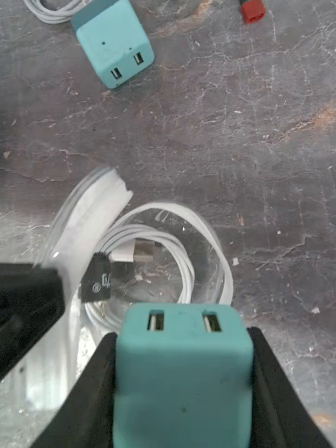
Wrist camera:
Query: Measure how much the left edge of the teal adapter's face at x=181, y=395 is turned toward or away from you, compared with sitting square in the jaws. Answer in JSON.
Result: {"direction": "toward", "degrees": 2}
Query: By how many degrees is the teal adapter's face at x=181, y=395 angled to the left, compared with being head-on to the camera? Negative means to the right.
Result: -4
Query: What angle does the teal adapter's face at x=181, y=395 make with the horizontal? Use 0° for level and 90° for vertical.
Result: 14°
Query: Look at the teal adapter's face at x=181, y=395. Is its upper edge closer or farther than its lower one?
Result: closer
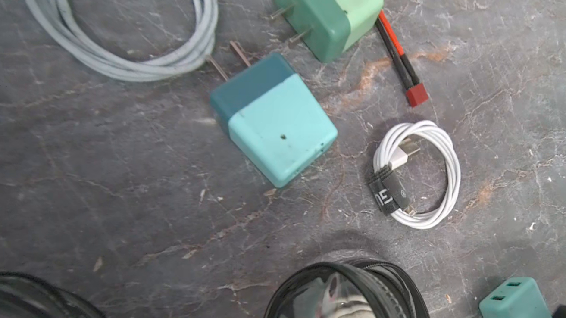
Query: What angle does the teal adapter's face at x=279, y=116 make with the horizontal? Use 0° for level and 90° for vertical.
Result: 3°
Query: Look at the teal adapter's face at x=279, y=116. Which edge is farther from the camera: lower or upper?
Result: the upper edge
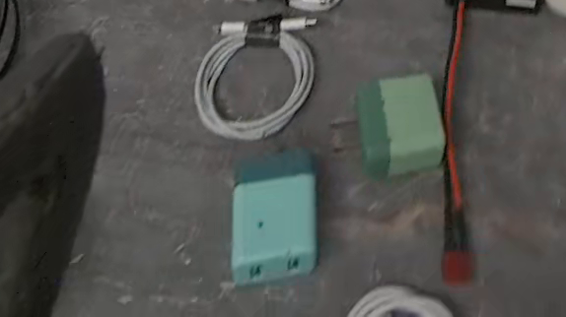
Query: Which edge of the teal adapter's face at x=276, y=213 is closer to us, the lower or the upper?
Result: the lower edge
